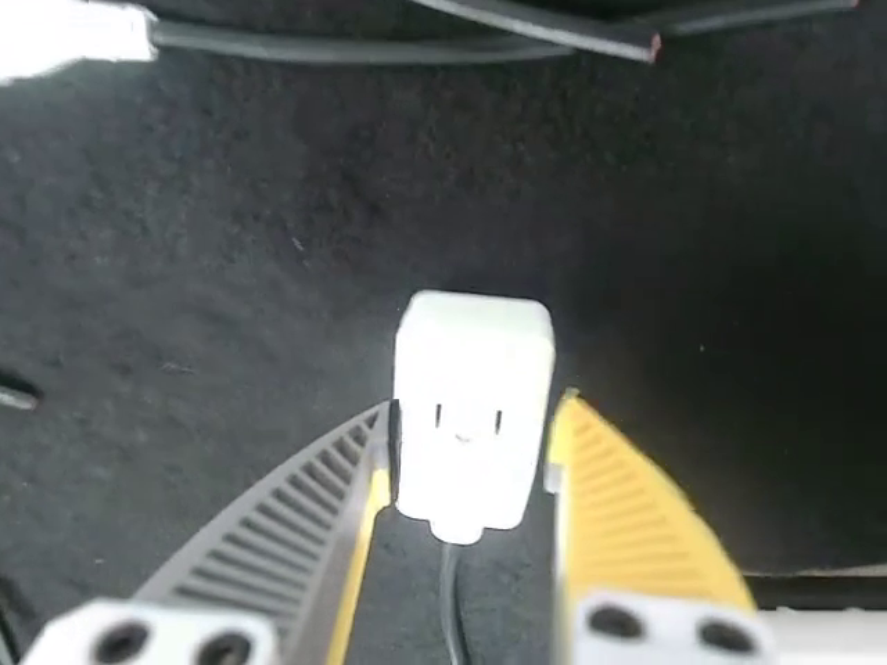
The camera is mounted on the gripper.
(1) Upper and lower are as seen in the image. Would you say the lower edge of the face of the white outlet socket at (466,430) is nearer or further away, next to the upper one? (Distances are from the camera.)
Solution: further away
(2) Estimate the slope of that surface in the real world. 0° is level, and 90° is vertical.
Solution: 5°
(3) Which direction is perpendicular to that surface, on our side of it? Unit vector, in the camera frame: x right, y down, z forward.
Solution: x=-0.08, y=0.35, z=-0.93
